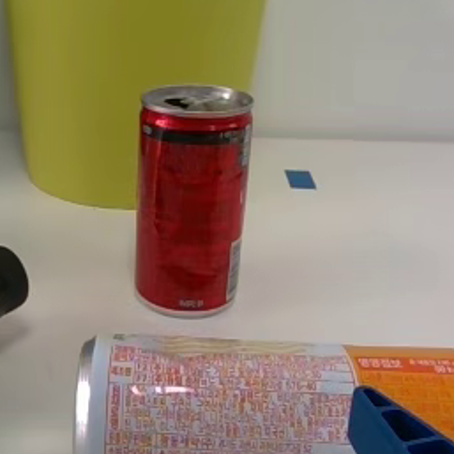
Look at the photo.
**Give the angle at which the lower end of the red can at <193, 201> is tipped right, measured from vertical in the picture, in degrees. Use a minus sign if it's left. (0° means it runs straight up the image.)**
-2

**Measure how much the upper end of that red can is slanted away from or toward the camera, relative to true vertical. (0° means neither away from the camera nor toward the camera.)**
0 degrees

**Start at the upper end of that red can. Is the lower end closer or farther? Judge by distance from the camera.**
farther

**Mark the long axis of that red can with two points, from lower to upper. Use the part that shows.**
<189, 315> and <196, 85>

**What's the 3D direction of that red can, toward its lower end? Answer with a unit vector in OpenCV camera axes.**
[-0.05, 0.91, 0.42]

